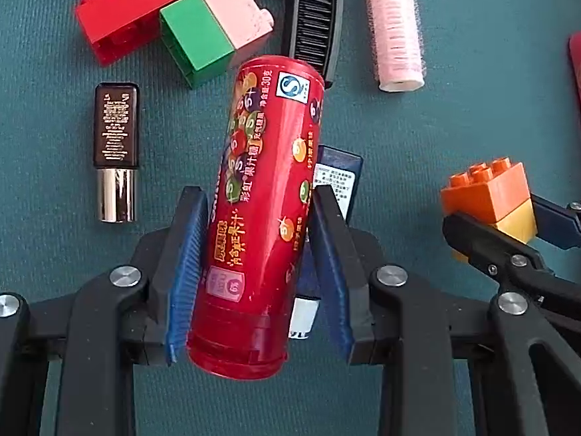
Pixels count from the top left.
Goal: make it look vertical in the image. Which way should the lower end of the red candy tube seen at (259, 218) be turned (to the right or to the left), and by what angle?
Turn it 8° right.
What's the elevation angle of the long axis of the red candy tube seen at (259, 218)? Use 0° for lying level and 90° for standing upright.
1°.
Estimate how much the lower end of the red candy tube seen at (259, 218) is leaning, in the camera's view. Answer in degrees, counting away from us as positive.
3
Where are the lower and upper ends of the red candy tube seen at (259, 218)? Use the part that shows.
(235, 379) and (280, 56)
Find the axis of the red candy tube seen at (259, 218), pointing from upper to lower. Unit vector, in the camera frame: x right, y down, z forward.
(-0.13, 0.99, 0.04)
